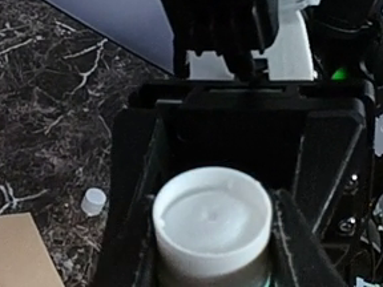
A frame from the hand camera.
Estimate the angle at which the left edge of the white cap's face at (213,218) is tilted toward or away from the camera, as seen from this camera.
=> away by 1°
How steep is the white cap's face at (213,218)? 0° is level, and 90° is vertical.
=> 29°
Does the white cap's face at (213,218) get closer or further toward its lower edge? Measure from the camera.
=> closer
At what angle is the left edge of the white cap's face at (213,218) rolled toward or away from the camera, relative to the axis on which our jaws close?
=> 0°
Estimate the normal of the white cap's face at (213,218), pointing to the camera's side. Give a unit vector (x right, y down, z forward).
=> x=-0.05, y=-0.58, z=-0.81
